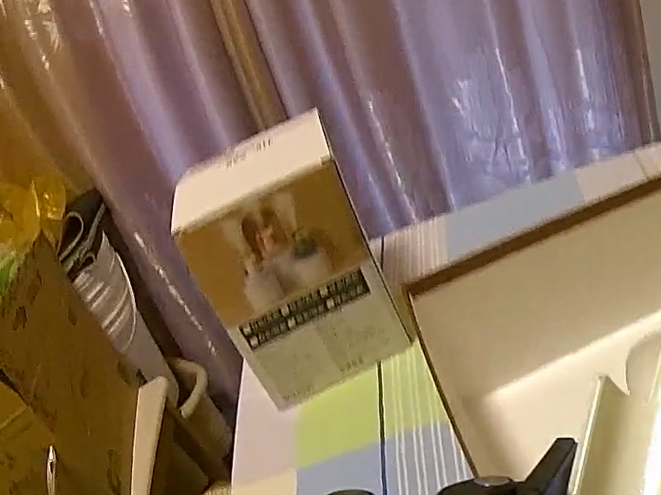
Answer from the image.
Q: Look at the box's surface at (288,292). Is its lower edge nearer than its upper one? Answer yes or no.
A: No
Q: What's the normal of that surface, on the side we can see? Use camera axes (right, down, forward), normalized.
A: x=0.13, y=0.44, z=-0.89
